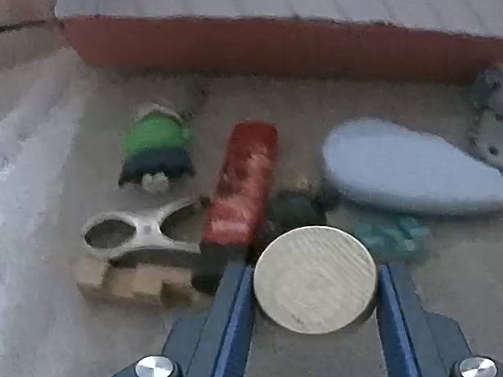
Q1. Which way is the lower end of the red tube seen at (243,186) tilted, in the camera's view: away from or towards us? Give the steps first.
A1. Ends: lower (227,253); upper (259,119)
Axis, upper to lower (right, down, forward): x=-0.15, y=0.69, z=-0.71
Result: Towards us

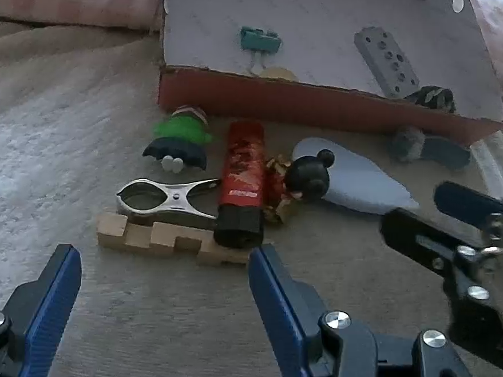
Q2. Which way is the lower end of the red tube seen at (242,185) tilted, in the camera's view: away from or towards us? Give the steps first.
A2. Ends: lower (236,248); upper (246,120)
Axis, upper to lower (right, down, forward): x=-0.04, y=0.70, z=-0.71
Result: Towards us

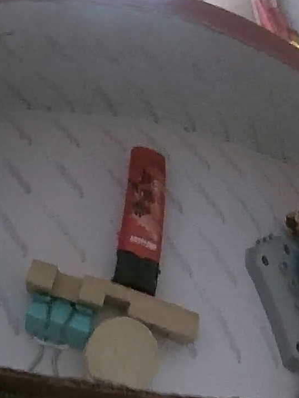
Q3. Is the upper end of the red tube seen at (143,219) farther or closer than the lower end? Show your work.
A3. Ends: upper (148,147); lower (132,290)
Axis, lower to upper (right, down, forward): x=0.11, y=-0.76, z=0.64
Result: Farther

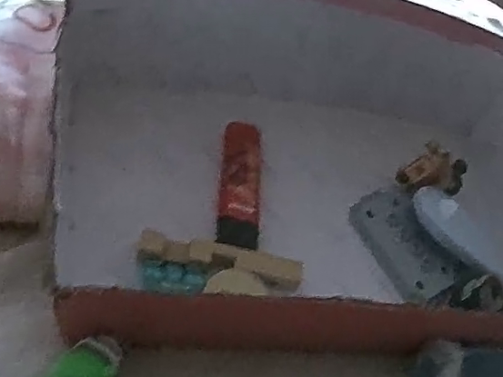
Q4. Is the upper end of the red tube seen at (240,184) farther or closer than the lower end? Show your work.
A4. Ends: upper (243,121); lower (236,248)
Axis, lower to upper (right, down, forward): x=0.05, y=-0.76, z=0.65
Result: Farther

